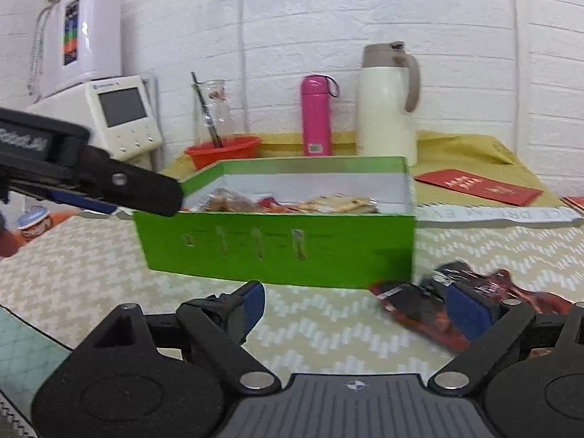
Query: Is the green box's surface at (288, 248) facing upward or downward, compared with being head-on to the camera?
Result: down
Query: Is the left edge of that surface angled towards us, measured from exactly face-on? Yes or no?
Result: no
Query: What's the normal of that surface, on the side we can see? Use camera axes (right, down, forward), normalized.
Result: [-0.29, 0.40, -0.87]
